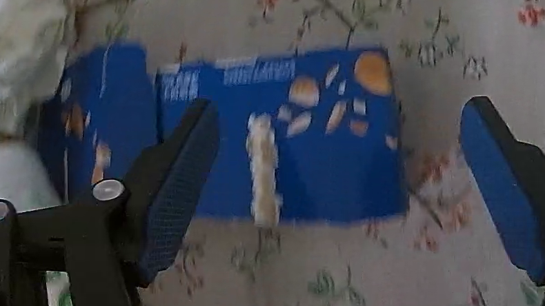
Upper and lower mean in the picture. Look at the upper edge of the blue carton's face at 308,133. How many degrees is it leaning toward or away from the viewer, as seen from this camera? Away from the viewer by 6°.
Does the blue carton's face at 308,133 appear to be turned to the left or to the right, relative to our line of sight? To the left.
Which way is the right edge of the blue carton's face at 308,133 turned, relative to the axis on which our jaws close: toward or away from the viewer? Toward the viewer.
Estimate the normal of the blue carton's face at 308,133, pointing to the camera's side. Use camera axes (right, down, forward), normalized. [-0.34, -0.06, -0.94]
